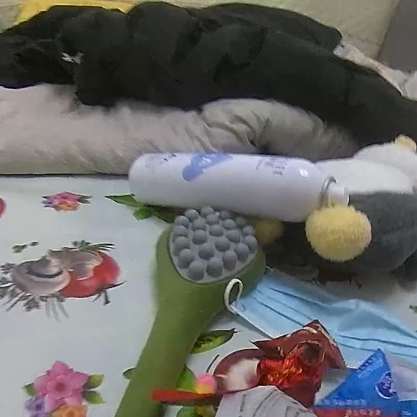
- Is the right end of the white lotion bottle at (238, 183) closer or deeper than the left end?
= Closer
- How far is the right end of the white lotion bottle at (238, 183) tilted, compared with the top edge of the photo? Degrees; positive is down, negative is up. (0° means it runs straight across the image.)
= 6
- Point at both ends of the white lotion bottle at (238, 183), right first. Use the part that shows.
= (348, 199) and (128, 176)
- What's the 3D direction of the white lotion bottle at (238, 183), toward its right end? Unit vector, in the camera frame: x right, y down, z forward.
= [0.84, 0.12, -0.53]
